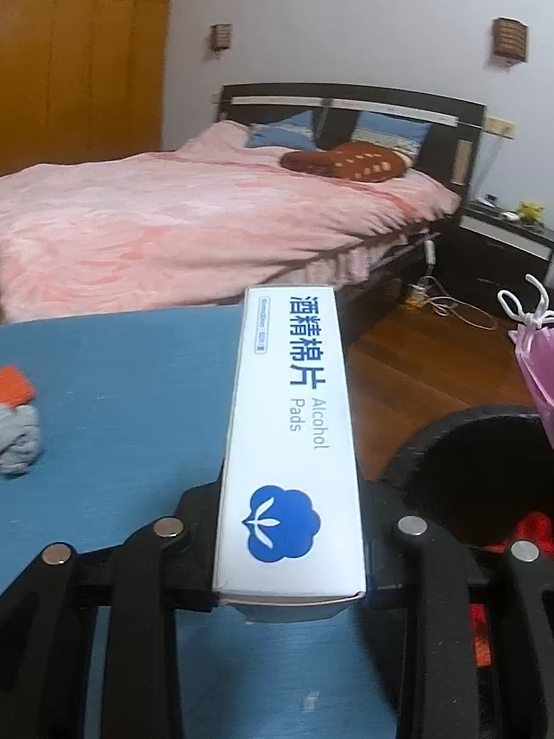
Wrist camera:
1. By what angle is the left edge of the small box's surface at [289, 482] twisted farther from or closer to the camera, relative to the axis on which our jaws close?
0 deg.
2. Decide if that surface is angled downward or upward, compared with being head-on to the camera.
Upward.
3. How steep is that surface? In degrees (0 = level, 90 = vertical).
9 deg.
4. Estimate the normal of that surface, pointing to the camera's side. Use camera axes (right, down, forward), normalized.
x=-0.01, y=-0.68, z=-0.73
